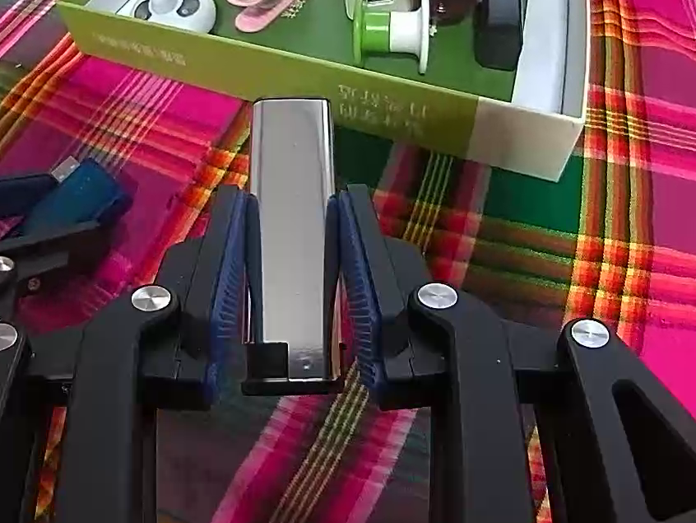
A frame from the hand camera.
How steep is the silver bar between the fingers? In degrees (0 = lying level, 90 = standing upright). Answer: 9°
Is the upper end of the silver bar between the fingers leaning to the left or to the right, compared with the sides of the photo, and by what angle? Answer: 0°
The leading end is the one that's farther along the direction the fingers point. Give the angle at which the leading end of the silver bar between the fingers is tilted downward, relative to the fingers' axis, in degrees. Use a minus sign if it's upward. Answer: -38
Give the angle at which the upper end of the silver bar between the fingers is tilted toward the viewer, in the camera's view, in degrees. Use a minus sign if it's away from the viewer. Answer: -19
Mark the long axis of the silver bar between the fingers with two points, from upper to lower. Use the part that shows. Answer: (290, 99) and (292, 393)
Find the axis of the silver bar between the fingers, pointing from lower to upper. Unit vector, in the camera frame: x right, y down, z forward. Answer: (-0.06, -0.96, 0.26)
